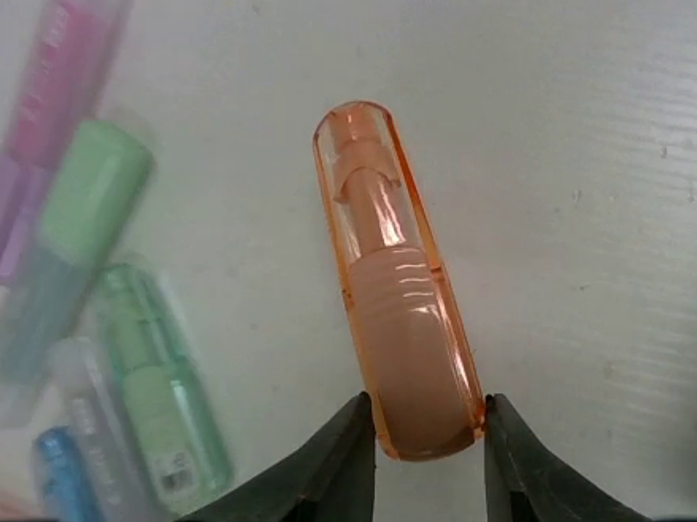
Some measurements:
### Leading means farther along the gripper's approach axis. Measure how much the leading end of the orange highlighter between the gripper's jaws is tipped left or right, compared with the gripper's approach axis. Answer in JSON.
{"direction": "left", "degrees": 17}

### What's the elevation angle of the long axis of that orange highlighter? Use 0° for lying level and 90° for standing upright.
9 degrees

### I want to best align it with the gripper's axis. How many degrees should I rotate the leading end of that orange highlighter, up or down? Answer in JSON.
{"turn": "down", "degrees": 30}

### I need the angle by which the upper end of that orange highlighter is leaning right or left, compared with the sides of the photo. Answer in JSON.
{"direction": "left", "degrees": 15}

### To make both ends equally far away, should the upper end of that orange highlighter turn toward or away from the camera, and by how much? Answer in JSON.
{"turn": "toward", "degrees": 16}

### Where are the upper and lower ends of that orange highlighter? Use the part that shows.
(345, 104) and (438, 457)

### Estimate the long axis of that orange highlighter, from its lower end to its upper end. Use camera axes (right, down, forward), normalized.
(-0.22, -0.93, 0.30)

